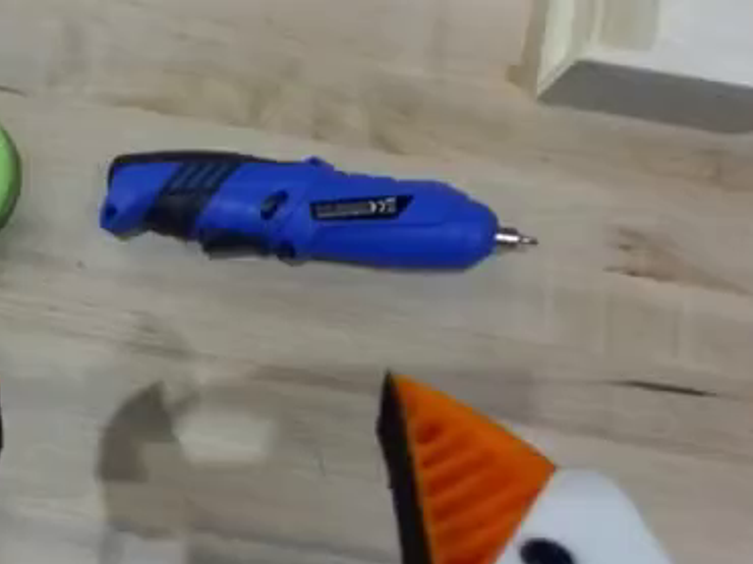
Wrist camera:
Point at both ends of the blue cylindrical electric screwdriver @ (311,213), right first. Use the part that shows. (536,244) and (104,185)
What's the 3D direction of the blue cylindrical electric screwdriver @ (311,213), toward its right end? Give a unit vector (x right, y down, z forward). [0.98, 0.16, 0.15]
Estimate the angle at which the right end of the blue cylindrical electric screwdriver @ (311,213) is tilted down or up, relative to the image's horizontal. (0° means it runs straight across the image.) 8° down
